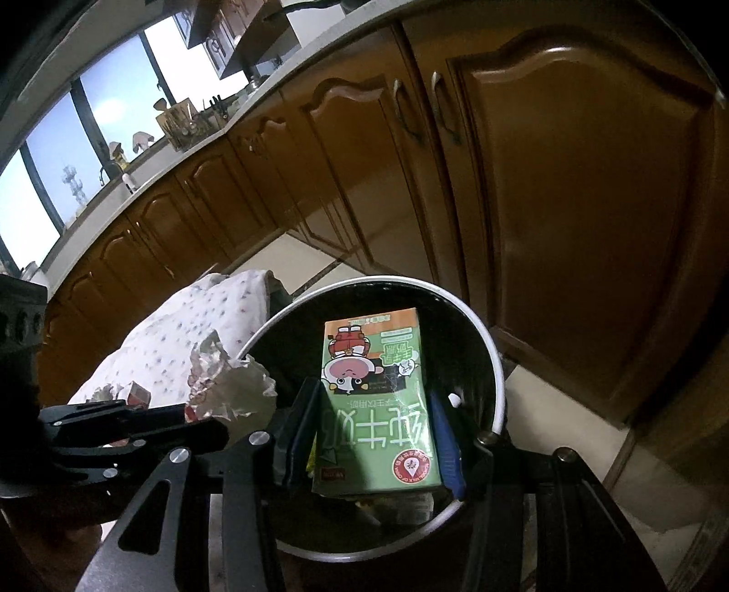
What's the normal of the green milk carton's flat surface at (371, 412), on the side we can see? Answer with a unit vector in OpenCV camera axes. [-0.19, -0.68, -0.70]
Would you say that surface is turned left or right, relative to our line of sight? left
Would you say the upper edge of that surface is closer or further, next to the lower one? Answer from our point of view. further
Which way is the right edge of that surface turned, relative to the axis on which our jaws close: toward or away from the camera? toward
